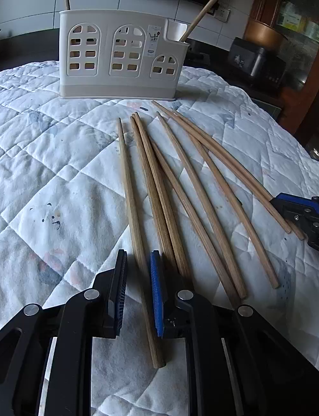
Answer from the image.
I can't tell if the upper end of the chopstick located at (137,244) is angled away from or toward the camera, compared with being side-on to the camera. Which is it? away from the camera
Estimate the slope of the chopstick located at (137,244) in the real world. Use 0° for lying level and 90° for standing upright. 1°
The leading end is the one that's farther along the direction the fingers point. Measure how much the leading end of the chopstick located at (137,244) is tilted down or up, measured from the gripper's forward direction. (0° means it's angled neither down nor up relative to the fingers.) up by 40°
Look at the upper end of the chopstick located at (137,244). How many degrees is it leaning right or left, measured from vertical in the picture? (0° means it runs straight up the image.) left by 9°
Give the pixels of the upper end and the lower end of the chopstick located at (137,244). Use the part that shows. (118,118) and (158,368)
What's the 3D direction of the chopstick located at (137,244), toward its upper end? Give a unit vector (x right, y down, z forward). [-0.20, -0.82, 0.54]
